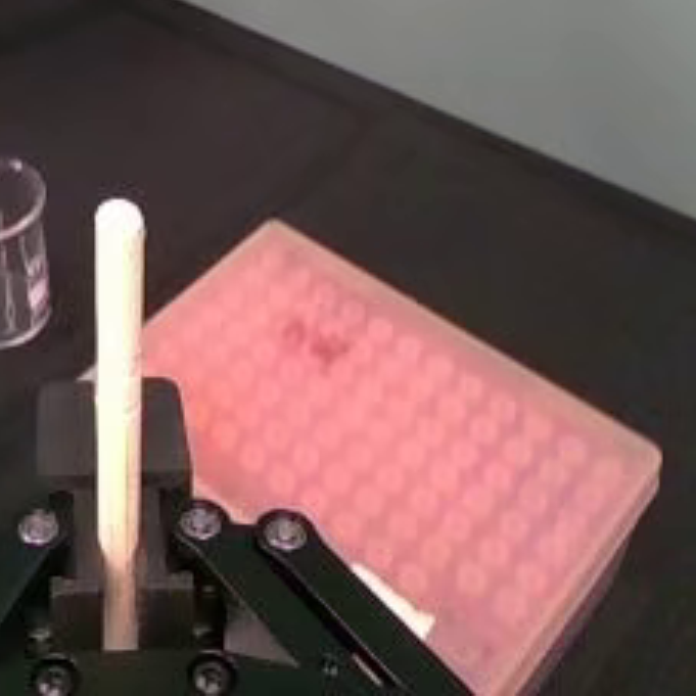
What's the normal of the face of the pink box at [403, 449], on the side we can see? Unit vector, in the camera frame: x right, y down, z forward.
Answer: x=0.10, y=-0.63, z=-0.77
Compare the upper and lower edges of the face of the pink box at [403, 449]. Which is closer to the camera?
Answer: lower
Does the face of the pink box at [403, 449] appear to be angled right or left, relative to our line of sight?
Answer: right
